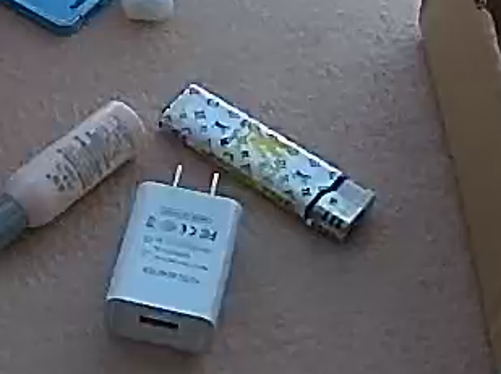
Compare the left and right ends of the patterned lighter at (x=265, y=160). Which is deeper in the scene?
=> left
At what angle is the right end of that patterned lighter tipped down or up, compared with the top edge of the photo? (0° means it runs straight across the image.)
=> 33 degrees down
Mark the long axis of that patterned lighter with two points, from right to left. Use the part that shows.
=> (x=361, y=222) and (x=169, y=98)
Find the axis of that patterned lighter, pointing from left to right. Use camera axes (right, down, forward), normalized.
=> [0.81, 0.53, -0.26]
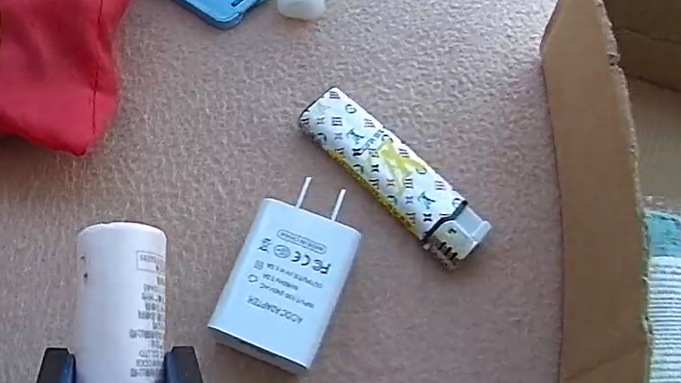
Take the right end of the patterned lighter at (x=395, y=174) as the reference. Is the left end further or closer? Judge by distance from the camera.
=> further
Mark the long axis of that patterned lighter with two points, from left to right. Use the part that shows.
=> (x=313, y=100) and (x=472, y=252)
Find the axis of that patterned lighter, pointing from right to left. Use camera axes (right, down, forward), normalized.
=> [-0.70, -0.67, 0.24]
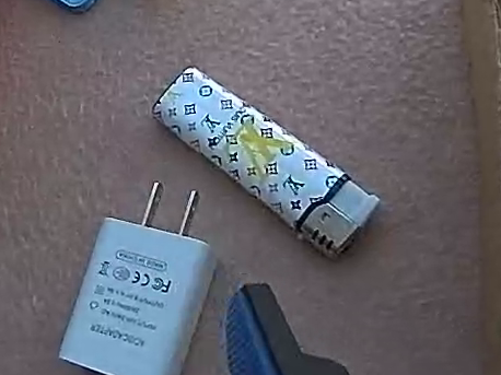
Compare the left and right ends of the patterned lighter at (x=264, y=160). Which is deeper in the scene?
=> left
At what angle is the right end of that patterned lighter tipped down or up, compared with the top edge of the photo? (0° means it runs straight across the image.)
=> 36 degrees down
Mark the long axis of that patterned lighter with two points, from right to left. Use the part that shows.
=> (x=362, y=233) and (x=165, y=88)
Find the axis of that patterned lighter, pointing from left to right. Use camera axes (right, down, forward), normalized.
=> [0.76, 0.57, -0.32]
